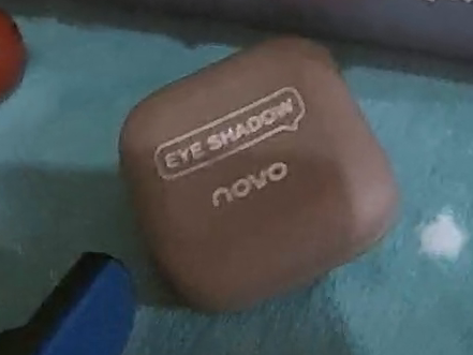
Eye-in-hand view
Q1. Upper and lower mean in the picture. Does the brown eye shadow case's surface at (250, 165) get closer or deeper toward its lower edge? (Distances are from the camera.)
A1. Closer.

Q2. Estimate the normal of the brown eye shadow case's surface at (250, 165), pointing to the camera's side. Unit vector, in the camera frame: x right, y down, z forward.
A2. x=-0.28, y=-0.38, z=-0.88

